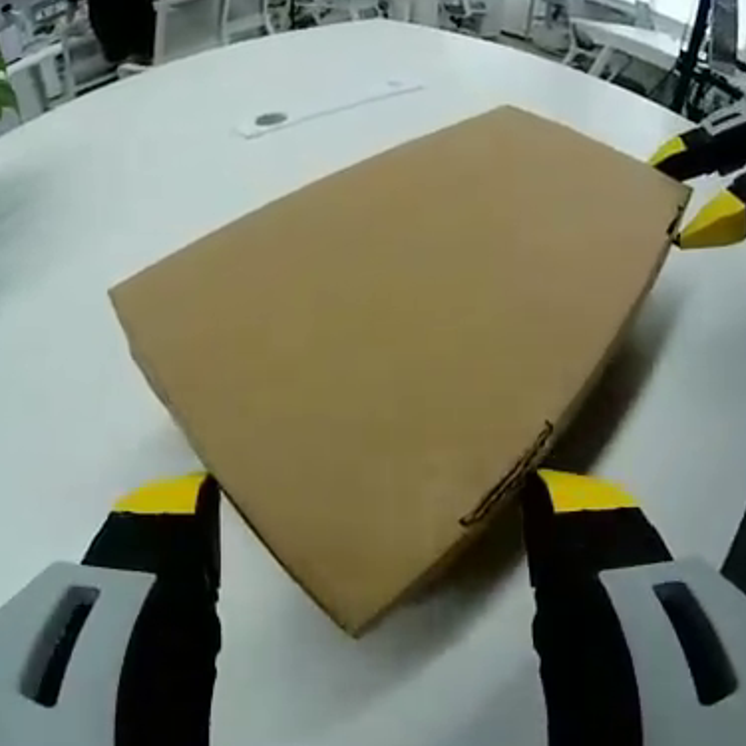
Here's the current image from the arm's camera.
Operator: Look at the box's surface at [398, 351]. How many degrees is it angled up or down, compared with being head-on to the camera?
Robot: up by 35°
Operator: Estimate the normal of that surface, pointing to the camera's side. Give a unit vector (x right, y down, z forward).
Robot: [0.00, -0.54, -0.84]
